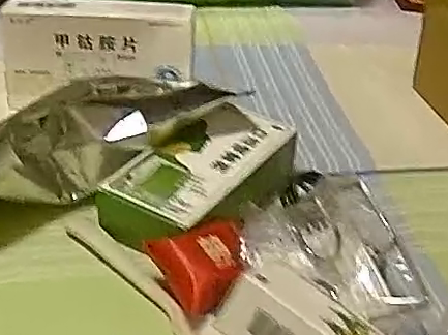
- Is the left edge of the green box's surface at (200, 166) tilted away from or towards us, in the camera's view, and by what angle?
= Towards by 7 deg
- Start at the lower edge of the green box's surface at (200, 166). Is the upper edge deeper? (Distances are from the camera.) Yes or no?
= Yes
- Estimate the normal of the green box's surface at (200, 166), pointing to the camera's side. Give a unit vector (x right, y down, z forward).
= [0.09, -0.82, -0.57]
